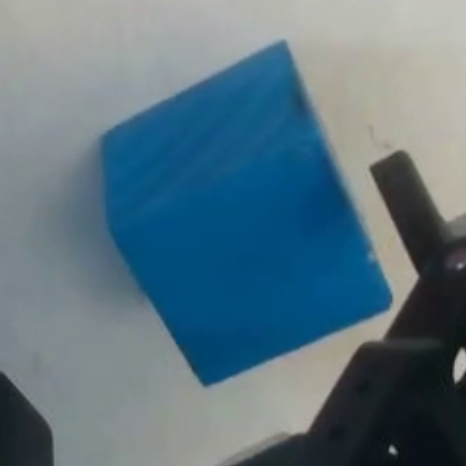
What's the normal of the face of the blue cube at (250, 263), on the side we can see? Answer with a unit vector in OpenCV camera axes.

(0.05, 0.48, -0.87)

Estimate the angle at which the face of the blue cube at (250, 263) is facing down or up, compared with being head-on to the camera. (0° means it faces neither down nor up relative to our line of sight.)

30° down

